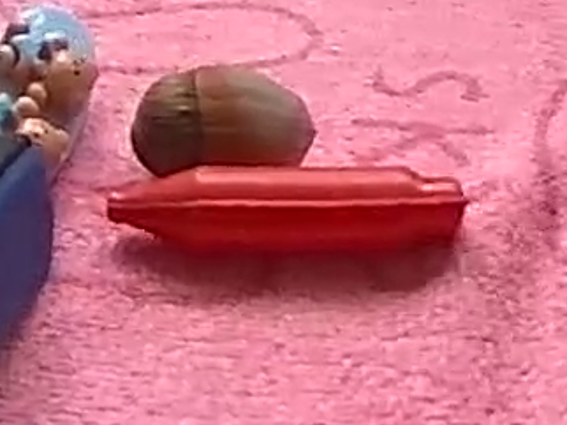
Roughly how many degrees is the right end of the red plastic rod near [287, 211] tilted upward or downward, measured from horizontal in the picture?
Upward by 1 degree
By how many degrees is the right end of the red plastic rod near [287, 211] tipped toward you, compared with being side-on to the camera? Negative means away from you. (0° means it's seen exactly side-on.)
0
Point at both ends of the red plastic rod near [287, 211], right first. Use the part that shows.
[467, 206] and [106, 212]
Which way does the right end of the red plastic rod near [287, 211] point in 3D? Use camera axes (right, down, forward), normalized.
x=1.00, y=-0.02, z=0.00
